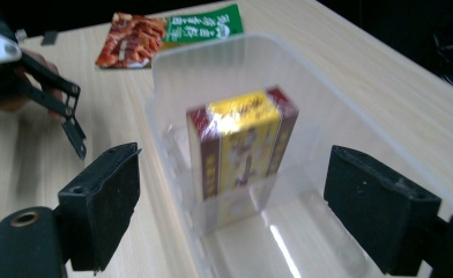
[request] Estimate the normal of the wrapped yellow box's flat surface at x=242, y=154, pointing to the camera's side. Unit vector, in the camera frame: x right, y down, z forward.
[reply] x=0.39, y=0.71, z=-0.58
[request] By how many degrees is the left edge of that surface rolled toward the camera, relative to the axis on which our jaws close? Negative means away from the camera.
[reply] 20
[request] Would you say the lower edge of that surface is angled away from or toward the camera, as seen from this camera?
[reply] Away from the camera
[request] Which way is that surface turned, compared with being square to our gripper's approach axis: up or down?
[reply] Down
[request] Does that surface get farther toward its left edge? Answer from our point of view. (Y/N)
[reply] N
